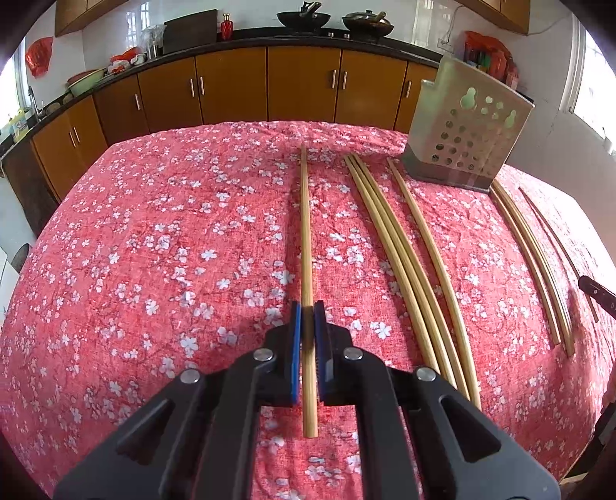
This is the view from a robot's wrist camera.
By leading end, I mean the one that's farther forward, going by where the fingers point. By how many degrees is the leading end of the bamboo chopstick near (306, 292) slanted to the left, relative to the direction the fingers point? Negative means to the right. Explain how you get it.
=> Ends: upper (304, 144); lower (310, 437)
Axis, lower to upper (right, down, forward): (-0.02, -0.75, 0.66)
Fingers: (-0.01, -0.26, 0.97)
Result: 1
